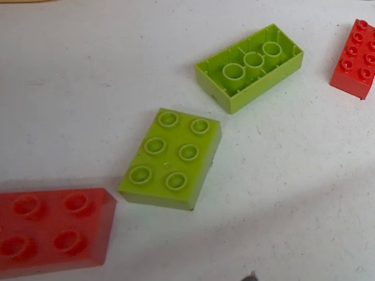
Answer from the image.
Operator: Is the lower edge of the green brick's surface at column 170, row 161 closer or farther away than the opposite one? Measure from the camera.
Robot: Closer.
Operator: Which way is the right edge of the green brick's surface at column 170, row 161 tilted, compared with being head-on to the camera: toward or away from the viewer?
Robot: Toward.
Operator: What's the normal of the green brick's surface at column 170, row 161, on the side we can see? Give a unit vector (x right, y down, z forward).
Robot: [-0.15, -0.44, -0.89]
